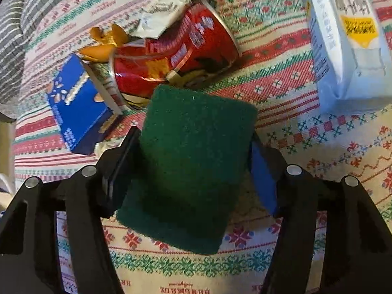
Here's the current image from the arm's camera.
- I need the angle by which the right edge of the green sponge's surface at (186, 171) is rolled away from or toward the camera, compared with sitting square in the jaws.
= Toward by 7 deg
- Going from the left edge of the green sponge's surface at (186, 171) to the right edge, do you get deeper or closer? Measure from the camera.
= Closer
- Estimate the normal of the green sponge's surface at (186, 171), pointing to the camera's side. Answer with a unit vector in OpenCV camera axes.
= x=-0.10, y=-0.10, z=-0.99
